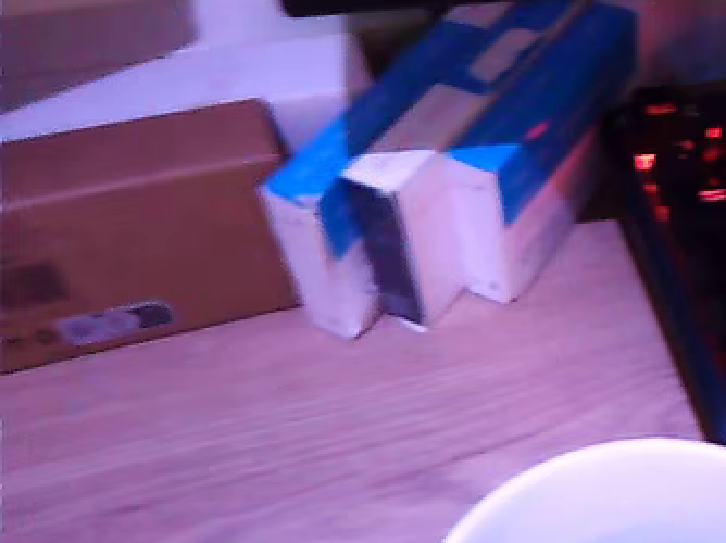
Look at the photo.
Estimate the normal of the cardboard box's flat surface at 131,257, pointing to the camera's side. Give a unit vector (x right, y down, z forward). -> [0.15, 0.61, -0.77]
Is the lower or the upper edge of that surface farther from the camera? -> the lower edge
